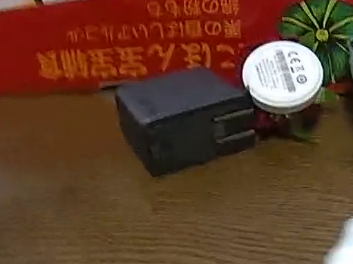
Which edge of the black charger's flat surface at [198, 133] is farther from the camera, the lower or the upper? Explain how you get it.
Normal (right, down, forward): (0.35, 0.35, -0.87)
Result: The lower edge.

